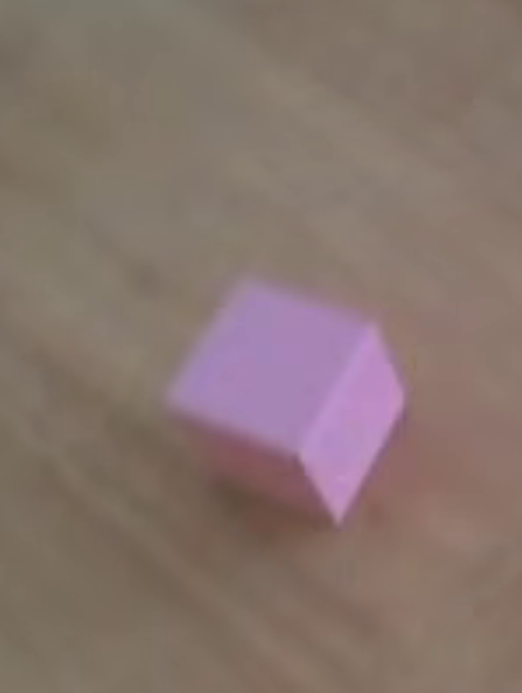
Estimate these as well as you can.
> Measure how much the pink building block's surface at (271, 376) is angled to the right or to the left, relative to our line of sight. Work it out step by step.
Normal (right, down, forward): x=-0.27, y=-0.50, z=-0.82
Result: 18° to the left
